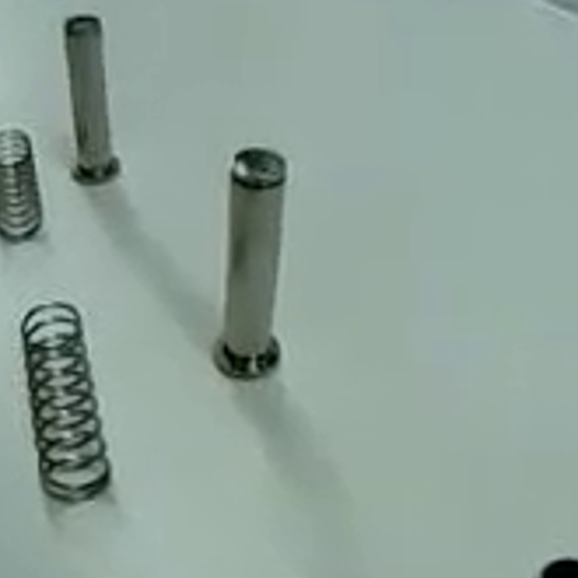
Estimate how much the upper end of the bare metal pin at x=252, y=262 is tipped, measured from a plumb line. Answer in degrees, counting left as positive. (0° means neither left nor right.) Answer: 0
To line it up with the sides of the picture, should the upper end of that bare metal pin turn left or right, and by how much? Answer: turn it 4° left
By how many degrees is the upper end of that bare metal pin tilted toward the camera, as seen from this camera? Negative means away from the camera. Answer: 41
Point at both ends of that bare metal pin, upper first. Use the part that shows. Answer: x=260, y=148 and x=244, y=377
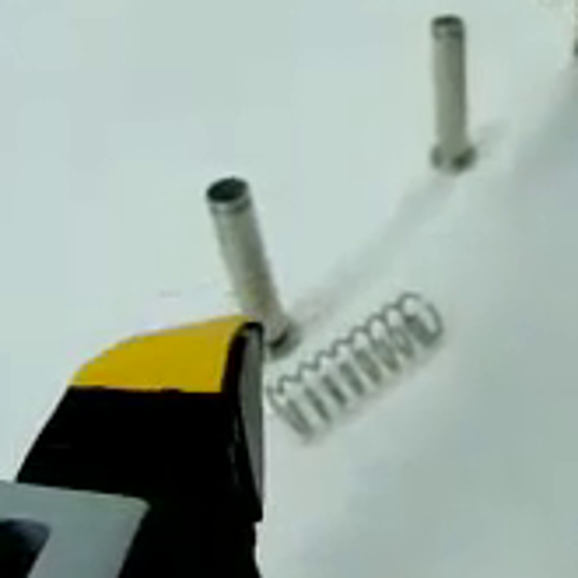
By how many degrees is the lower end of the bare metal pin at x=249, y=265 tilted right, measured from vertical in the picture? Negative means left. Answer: 20
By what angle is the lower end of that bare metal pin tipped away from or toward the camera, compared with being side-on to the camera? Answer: 46° away from the camera
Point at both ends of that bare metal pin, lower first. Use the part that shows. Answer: x=281, y=348 and x=219, y=180
